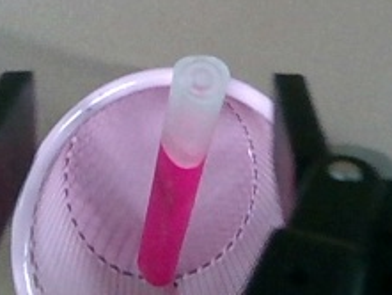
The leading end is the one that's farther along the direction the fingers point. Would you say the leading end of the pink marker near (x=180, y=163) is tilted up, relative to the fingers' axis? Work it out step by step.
Ends: lower (x=151, y=284); upper (x=206, y=56)
Axis, upper to lower (right, down, forward): x=-0.14, y=0.49, z=0.86
Fingers: x=0.00, y=-0.45, z=0.89
Result: no
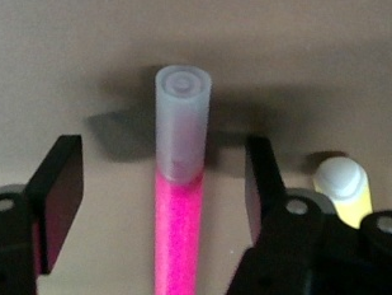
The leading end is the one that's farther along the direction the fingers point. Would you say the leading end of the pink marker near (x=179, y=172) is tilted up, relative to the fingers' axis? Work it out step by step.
Ends: lower (x=174, y=294); upper (x=183, y=66)
Axis, upper to lower (right, down, forward): x=-0.04, y=0.67, z=0.74
Fingers: x=0.00, y=-0.38, z=0.93
Result: no
